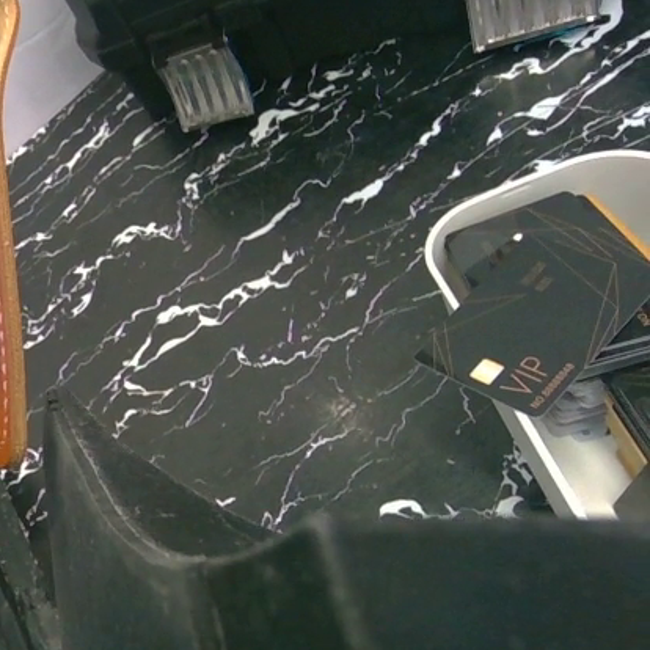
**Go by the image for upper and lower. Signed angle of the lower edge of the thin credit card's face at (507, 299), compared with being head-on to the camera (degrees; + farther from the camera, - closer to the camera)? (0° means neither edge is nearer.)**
-37

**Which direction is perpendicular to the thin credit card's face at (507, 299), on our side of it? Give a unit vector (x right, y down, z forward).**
(-0.15, -0.58, -0.80)

